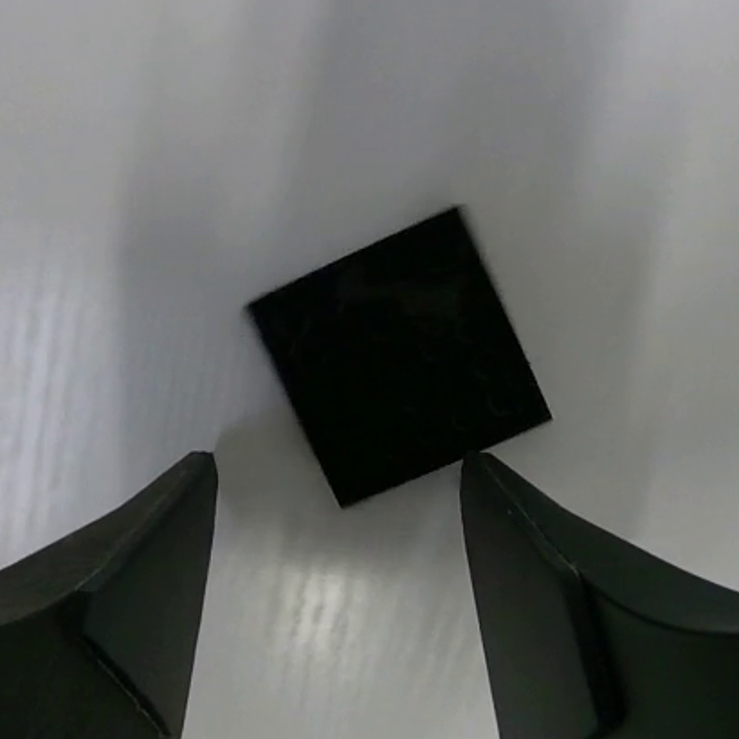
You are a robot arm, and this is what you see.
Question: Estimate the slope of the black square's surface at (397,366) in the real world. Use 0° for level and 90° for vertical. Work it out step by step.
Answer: Normal (right, down, forward): (-0.04, 0.19, -0.98)
Up: (-0.03, 0.18, -0.98)
Result: 1 deg

